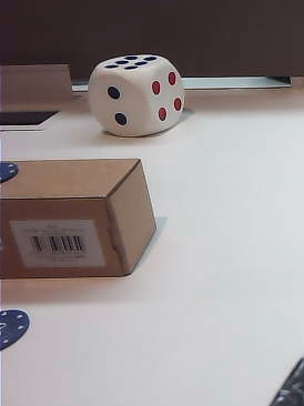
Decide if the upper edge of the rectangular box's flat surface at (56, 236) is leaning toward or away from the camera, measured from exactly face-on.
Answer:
toward
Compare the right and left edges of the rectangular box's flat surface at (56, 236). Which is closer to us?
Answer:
right
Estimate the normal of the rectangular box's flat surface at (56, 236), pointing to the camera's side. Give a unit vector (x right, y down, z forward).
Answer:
(-0.33, 0.47, -0.82)
